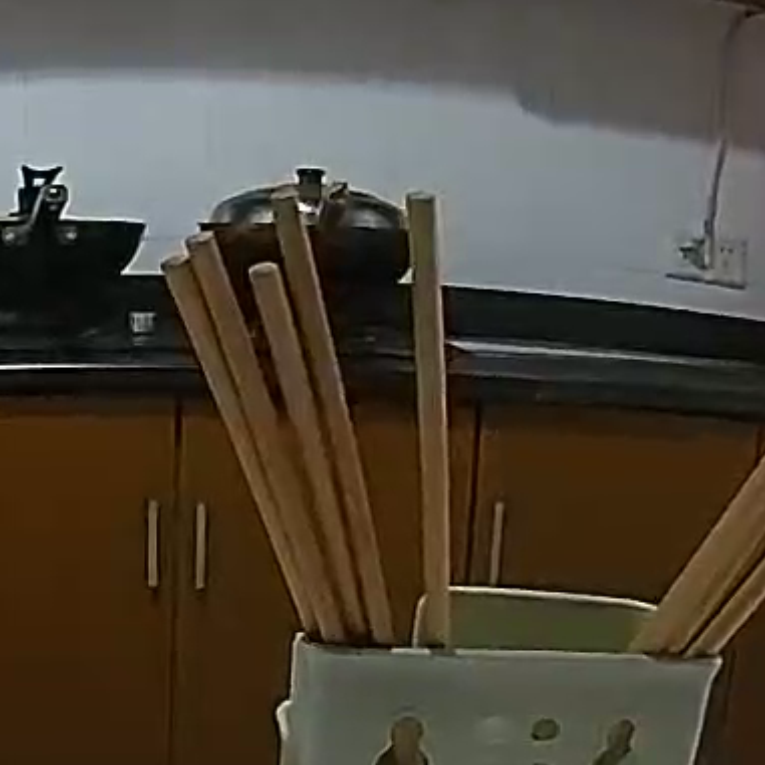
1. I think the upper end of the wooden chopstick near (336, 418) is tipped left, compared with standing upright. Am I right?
yes
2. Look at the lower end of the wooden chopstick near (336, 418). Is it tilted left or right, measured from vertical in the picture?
right
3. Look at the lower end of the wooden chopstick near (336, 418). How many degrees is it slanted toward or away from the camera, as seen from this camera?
away by 24 deg
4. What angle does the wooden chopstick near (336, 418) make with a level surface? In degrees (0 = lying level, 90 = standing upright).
67 deg
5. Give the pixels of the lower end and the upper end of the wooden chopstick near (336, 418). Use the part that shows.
(383, 646) and (281, 194)
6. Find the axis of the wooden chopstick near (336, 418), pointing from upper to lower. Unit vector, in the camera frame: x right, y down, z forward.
(0.18, 0.91, 0.38)
